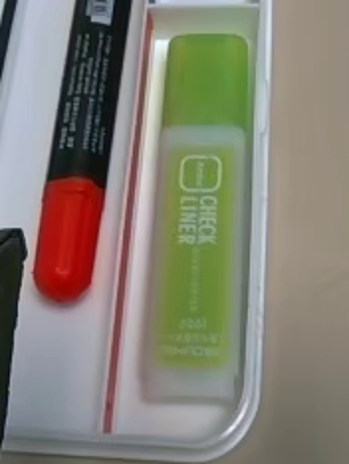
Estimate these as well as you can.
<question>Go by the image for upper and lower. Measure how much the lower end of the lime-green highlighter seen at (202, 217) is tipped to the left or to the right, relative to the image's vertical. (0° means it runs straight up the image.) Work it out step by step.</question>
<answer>Ends: lower (192, 400); upper (211, 34)
Result: 3 degrees left.</answer>
